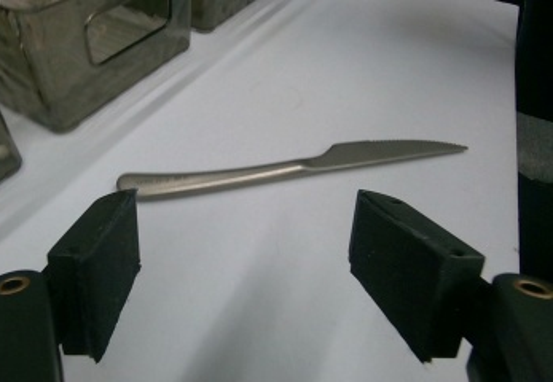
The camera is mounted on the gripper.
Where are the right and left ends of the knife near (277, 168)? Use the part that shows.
(466, 138) and (118, 195)
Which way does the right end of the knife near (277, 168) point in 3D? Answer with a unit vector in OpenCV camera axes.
(0.91, -0.17, 0.39)
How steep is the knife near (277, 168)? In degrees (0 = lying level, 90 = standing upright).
0 degrees
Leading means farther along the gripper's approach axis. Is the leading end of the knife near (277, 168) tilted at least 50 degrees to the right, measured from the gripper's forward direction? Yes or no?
yes
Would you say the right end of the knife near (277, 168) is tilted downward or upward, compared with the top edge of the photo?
up
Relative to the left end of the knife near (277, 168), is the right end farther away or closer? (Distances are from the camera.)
farther away
